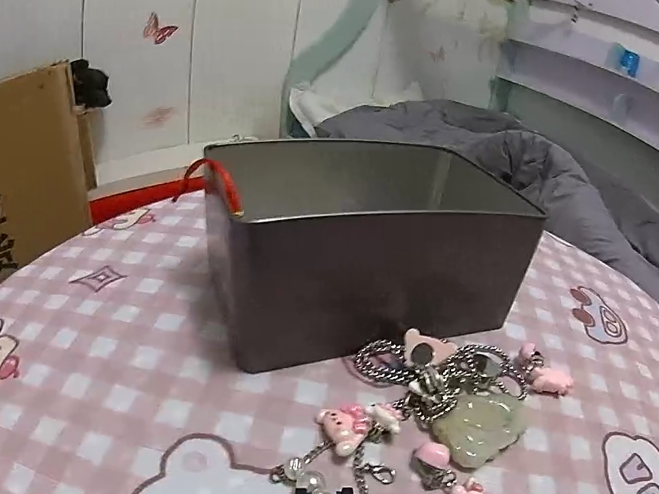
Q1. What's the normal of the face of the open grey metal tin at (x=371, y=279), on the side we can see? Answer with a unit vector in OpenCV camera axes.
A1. [0.35, 0.49, -0.80]

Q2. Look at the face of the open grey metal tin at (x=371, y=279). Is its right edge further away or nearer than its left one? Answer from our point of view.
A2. Further away

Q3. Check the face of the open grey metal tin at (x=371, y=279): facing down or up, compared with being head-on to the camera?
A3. Down

